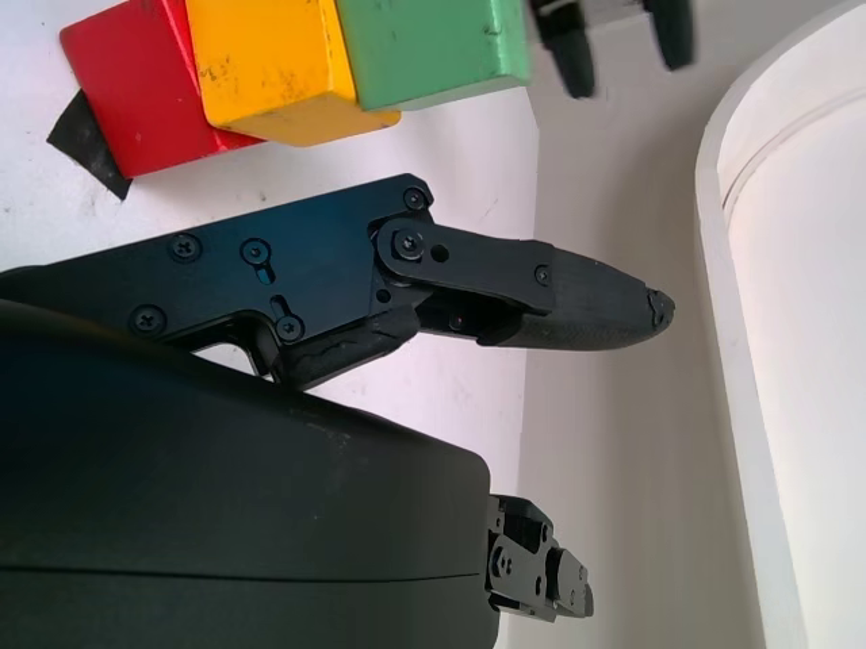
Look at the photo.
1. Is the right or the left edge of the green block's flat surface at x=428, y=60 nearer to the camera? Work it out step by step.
Normal (right, down, forward): x=-0.34, y=0.35, z=-0.87
Result: right
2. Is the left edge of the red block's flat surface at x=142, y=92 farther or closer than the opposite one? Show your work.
Normal (right, down, forward): x=-0.32, y=0.41, z=-0.85
Result: farther
